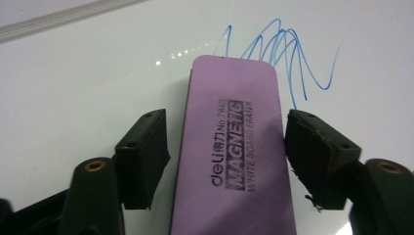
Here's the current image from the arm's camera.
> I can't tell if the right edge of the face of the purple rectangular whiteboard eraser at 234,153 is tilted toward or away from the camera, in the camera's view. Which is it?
away from the camera
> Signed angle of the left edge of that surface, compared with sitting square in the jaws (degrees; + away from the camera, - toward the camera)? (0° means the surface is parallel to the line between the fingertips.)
-4
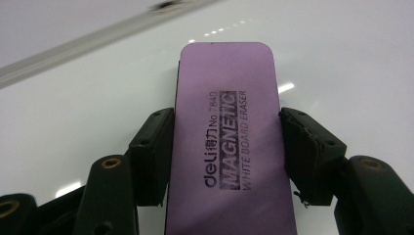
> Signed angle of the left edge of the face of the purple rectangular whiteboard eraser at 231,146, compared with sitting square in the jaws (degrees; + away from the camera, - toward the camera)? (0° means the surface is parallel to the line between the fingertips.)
0
